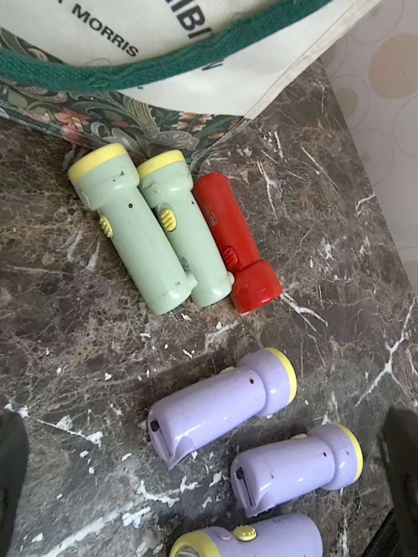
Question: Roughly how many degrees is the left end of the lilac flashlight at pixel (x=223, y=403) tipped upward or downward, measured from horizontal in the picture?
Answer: Down by 28 deg

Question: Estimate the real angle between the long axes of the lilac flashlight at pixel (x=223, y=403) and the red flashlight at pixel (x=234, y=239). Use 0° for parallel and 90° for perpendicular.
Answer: 82 deg

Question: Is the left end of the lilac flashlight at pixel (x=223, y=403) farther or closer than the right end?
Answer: Closer

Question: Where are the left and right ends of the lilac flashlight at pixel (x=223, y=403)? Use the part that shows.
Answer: (x=150, y=441) and (x=292, y=367)

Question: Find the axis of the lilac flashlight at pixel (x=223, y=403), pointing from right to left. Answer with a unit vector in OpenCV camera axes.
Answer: [-0.77, 0.17, -0.62]

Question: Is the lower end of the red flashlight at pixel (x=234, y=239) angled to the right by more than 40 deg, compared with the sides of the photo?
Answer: No

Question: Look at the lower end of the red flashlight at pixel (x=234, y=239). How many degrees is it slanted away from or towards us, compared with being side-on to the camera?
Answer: Towards by 7 deg

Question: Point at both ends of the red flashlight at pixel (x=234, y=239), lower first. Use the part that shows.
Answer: (x=263, y=305) and (x=205, y=175)

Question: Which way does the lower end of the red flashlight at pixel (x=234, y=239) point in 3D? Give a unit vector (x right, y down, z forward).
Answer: [0.42, 0.91, -0.06]

